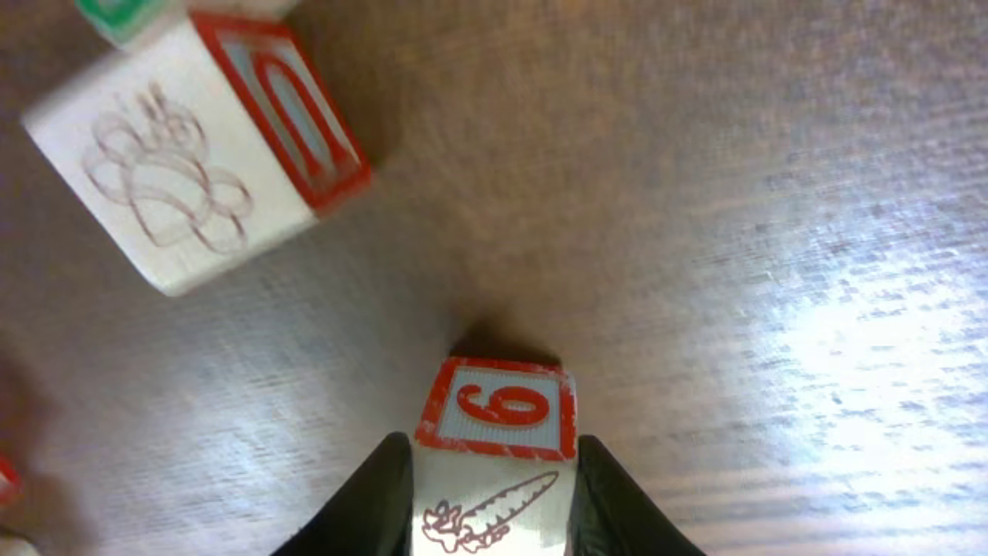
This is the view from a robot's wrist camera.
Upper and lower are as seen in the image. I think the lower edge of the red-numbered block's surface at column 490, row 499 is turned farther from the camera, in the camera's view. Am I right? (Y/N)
Y
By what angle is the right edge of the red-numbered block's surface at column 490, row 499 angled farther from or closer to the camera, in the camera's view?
3° closer
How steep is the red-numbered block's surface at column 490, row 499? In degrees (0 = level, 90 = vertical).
18°
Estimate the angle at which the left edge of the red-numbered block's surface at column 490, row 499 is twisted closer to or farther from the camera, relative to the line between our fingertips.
3° farther
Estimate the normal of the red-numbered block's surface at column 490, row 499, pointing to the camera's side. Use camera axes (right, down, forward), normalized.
[-0.04, 0.10, -0.99]
